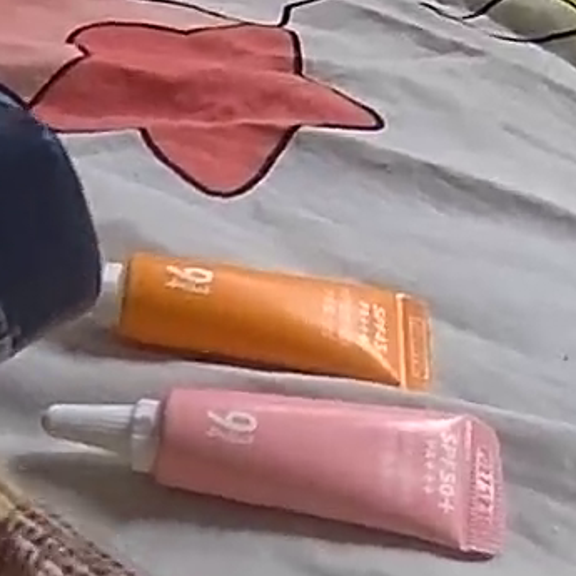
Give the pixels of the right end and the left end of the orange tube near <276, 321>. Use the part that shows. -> <438, 344> and <113, 303>
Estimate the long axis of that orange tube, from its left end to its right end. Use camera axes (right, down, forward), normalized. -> [0.97, 0.13, 0.19]
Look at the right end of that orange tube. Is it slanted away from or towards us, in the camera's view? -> away
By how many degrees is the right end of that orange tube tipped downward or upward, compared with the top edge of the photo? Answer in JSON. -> {"direction": "down", "degrees": 7}
